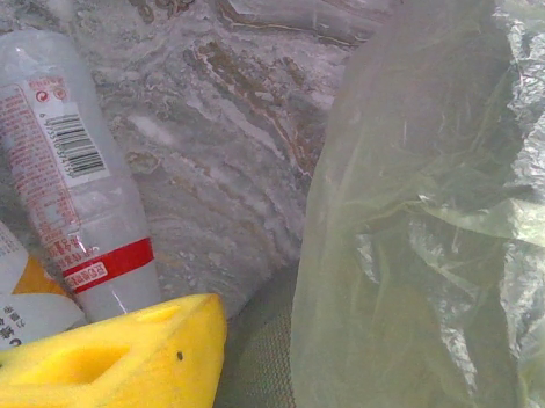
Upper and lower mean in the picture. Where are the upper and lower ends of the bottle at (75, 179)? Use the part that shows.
(22, 30) and (125, 316)

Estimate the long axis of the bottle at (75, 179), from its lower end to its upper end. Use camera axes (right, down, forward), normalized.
x=-0.34, y=-0.94, z=-0.04

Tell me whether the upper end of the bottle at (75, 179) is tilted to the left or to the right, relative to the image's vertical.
Left

